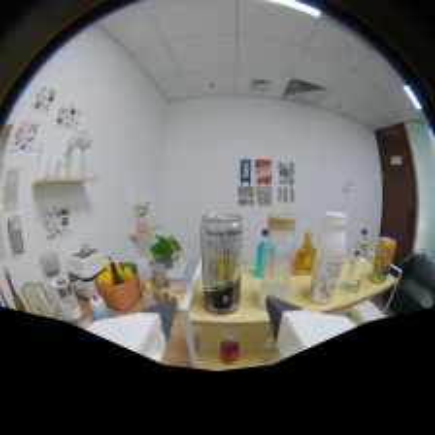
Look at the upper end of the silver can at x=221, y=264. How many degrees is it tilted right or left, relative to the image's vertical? 1° right.
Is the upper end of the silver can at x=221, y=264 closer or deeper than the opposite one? Closer.
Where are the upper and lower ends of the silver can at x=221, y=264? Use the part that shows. x=222, y=214 and x=220, y=313
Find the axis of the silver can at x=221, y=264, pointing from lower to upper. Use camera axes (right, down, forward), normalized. x=0.01, y=-0.99, z=-0.16
